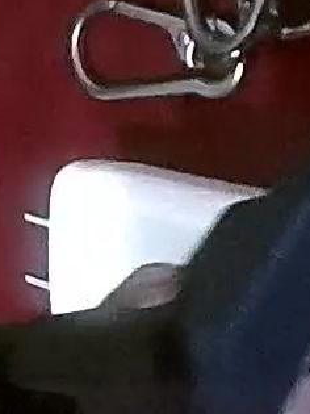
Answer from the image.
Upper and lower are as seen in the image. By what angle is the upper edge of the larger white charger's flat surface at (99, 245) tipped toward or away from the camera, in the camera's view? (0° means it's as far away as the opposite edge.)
Toward the camera by 6°
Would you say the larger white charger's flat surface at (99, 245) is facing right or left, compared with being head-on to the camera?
Left
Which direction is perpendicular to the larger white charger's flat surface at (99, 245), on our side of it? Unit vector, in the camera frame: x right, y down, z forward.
[-0.56, 0.04, -0.83]
